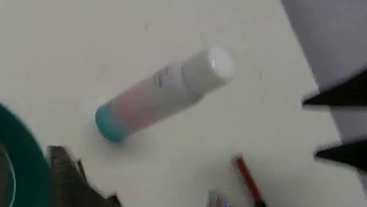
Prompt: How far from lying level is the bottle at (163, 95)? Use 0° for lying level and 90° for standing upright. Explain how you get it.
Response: Ends: left (99, 130); right (231, 57)
Axis, right to left (right, down, forward): x=-0.72, y=0.38, z=0.58
Up: x=0.70, y=-0.36, z=-0.61
Result: 88°.

